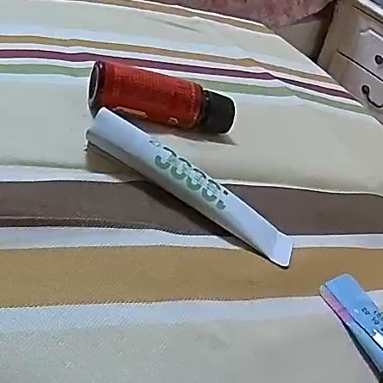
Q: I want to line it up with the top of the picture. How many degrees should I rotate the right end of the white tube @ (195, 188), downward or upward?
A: turn it up by 34 deg
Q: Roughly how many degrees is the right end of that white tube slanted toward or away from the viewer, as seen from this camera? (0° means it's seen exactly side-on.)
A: away by 2 deg
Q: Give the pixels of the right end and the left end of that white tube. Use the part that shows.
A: (292, 259) and (92, 123)
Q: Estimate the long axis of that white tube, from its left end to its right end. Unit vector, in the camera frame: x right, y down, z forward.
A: x=0.84, y=0.54, z=0.02
